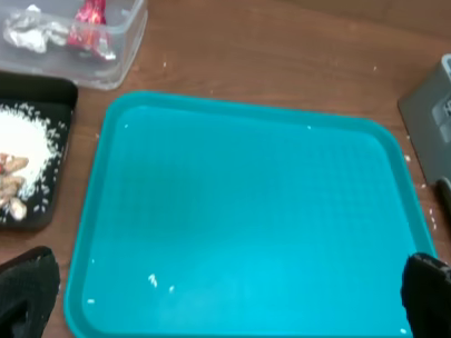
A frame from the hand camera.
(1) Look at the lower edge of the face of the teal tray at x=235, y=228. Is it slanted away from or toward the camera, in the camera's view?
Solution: Toward.
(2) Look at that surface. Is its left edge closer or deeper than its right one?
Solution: Closer.
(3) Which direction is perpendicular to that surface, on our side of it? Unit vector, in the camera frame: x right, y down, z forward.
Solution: (0.20, -0.50, -0.84)
